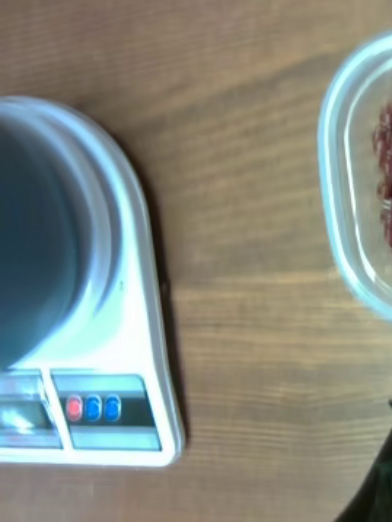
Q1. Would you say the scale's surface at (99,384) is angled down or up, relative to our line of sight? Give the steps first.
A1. Normal (right, down, forward): x=-0.63, y=0.19, z=-0.76
Result: Down

